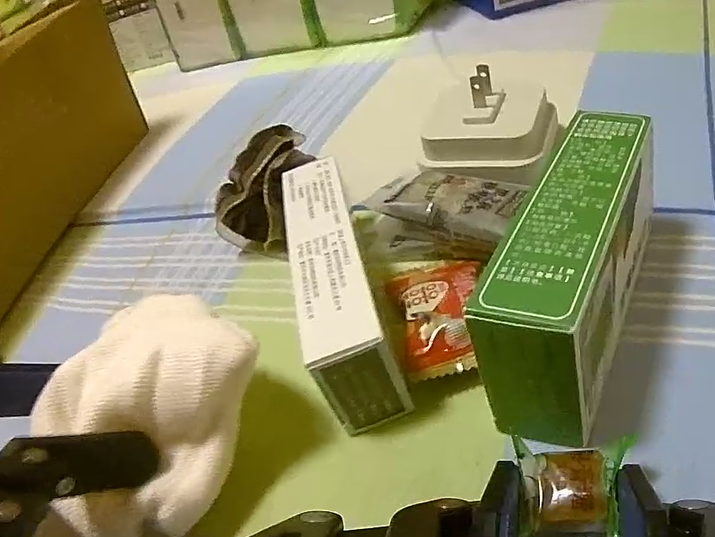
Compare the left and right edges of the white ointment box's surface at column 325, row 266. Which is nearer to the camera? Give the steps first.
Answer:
Normal (right, down, forward): x=-0.30, y=-0.74, z=-0.61
Result: The right edge.
